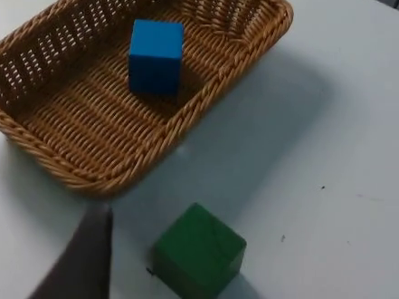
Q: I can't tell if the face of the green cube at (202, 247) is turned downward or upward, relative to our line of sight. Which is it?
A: Up.
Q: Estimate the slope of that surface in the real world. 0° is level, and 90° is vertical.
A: 1°.
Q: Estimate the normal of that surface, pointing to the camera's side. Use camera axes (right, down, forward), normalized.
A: [0.09, -0.57, -0.82]
